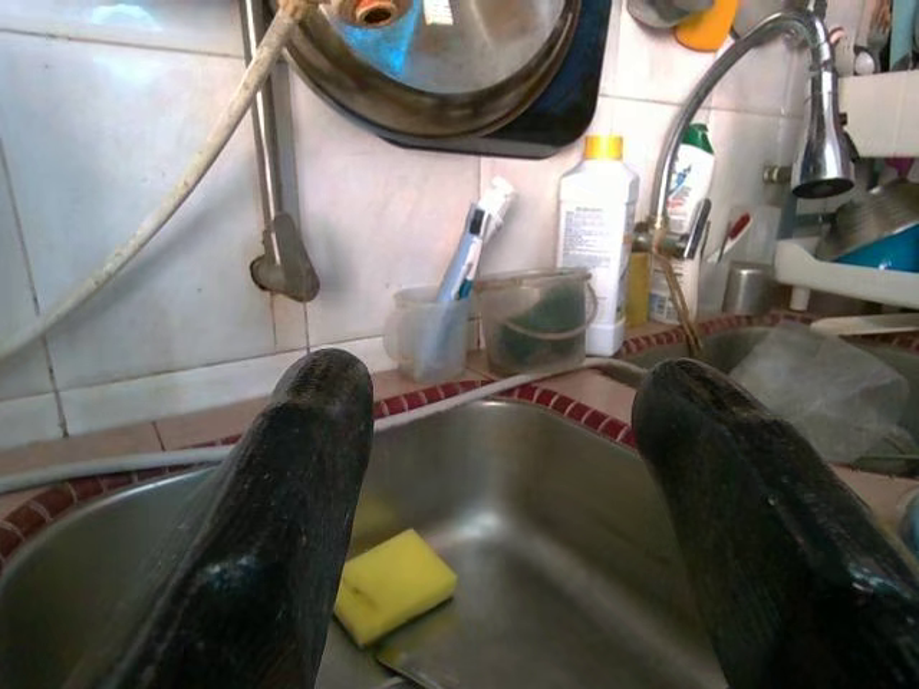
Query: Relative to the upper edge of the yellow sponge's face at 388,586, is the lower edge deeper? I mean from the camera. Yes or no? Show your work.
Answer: Normal (right, down, forward): x=0.13, y=-0.83, z=-0.54
Result: No.
